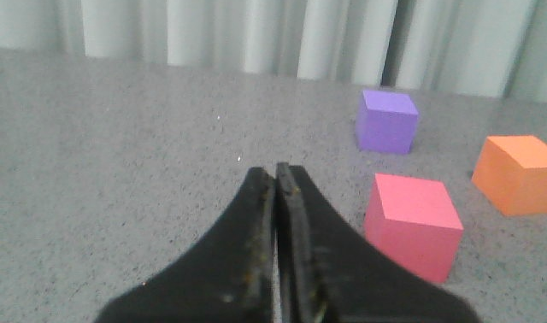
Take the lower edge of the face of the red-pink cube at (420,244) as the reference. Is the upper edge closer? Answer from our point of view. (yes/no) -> Yes
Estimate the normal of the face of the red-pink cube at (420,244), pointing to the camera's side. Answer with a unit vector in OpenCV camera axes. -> (-0.12, 0.58, -0.80)
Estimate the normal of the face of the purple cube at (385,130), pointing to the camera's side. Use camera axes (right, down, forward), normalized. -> (-0.07, 0.57, -0.82)
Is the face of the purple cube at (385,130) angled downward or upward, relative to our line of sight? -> Downward
